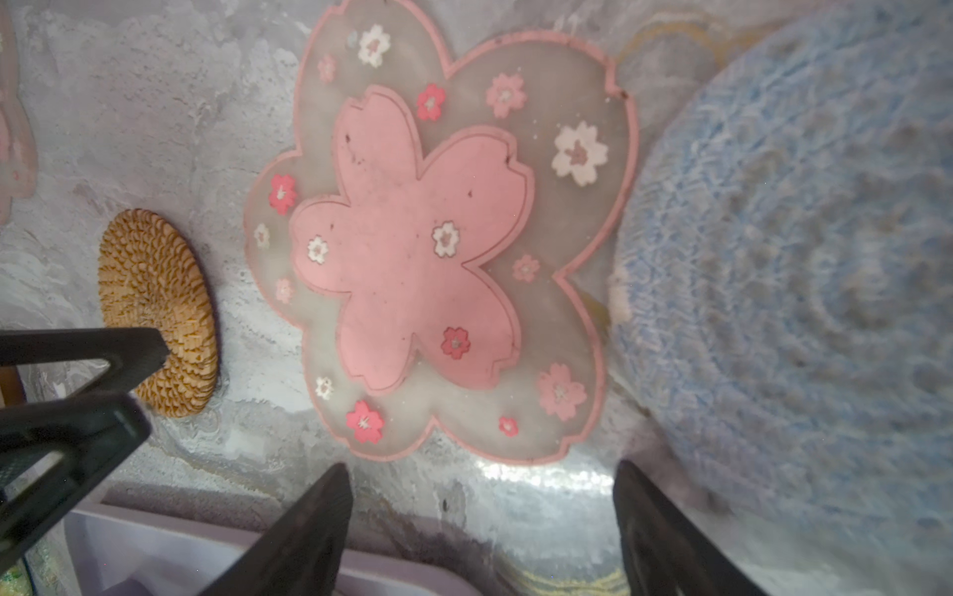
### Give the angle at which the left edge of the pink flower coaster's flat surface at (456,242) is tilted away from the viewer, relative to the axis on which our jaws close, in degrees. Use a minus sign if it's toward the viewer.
22

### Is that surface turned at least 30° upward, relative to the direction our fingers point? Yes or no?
no

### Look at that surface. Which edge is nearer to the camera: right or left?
right

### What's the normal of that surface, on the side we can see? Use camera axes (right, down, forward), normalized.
x=-0.39, y=0.17, z=-0.91

